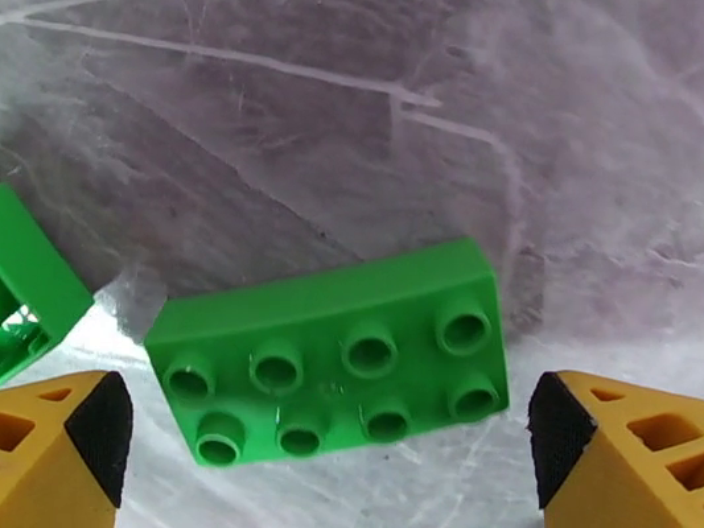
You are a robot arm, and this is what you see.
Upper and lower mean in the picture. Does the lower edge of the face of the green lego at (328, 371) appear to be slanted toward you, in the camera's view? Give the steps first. Normal (right, down, forward): x=0.03, y=0.32, z=-0.95
Result: no
